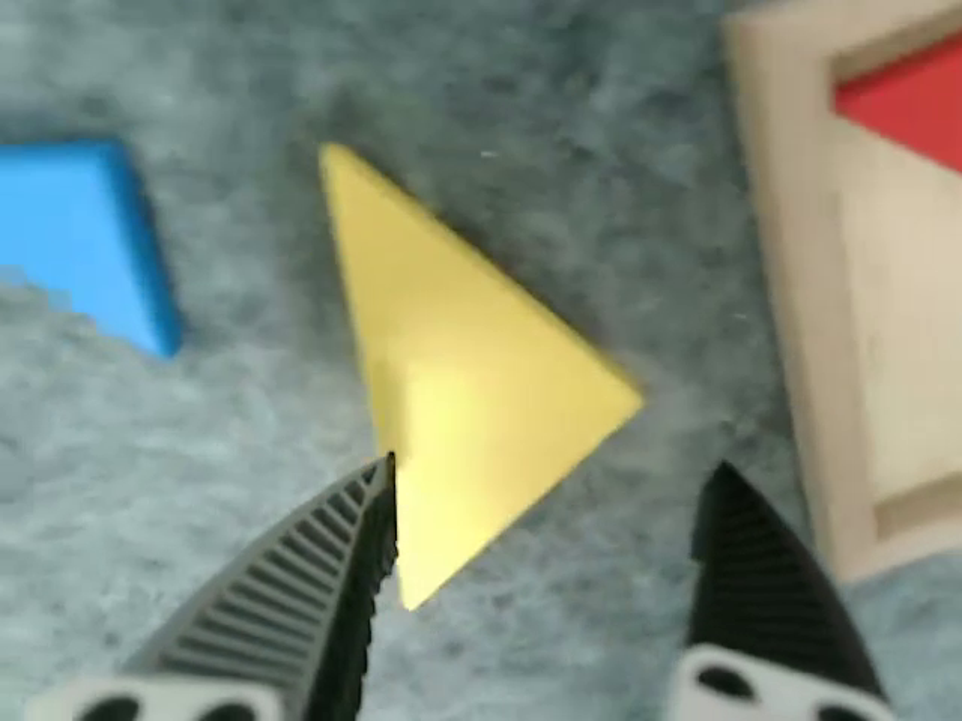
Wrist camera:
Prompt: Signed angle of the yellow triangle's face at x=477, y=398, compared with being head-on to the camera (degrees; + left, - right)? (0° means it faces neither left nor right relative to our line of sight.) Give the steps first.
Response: Normal (right, down, forward): (0.03, 0.47, -0.88)
Result: -2

